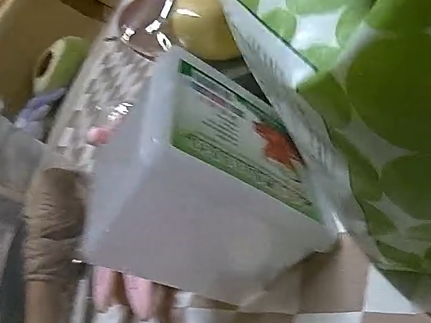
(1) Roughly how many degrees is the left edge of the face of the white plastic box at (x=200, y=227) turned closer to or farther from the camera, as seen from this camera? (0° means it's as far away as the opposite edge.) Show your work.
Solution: Normal (right, down, forward): x=0.03, y=0.60, z=-0.80
Result: closer to the camera by 2 degrees
